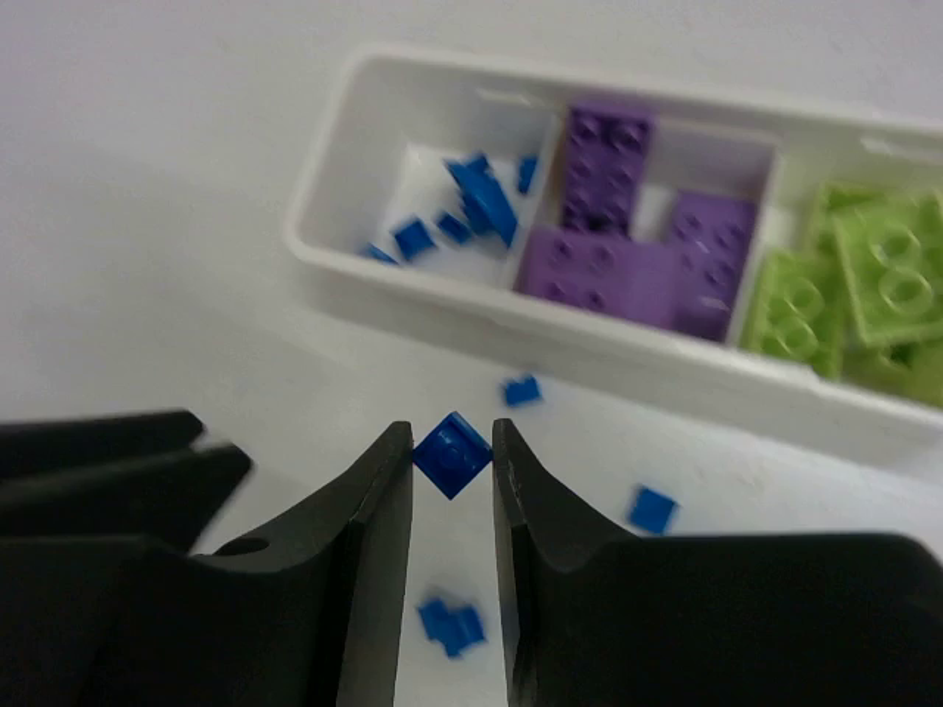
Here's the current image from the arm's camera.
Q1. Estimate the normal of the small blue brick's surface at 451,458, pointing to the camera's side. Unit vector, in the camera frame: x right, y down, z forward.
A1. x=0.06, y=0.10, z=-0.99

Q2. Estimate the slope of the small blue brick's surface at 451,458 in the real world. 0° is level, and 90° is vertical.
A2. 24 deg.

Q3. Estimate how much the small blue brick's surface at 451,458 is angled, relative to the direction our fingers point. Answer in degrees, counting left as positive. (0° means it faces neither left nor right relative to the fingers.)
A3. -5

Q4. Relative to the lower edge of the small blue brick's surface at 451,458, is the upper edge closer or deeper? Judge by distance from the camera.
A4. Closer.

